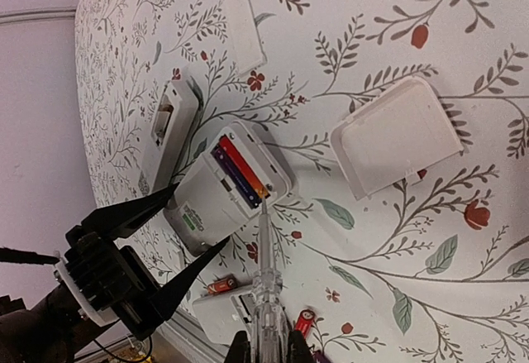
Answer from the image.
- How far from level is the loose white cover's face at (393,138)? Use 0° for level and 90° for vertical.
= 3 deg
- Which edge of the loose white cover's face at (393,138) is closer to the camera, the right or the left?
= Right
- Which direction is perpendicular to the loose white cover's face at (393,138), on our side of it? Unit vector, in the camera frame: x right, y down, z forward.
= x=-0.66, y=0.23, z=-0.71
